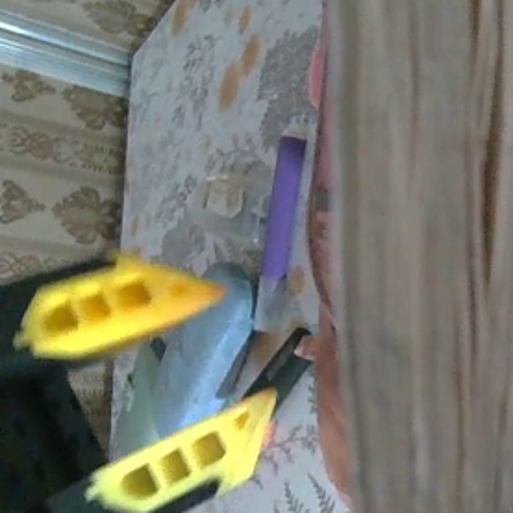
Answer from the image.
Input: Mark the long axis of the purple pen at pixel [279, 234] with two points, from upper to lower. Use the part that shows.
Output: [294, 136] and [265, 331]
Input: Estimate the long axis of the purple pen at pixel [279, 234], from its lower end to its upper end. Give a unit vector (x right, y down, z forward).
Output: [0.15, -0.99, -0.02]
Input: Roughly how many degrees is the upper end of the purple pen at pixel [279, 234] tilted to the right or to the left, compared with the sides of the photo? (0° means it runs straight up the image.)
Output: right by 8 degrees
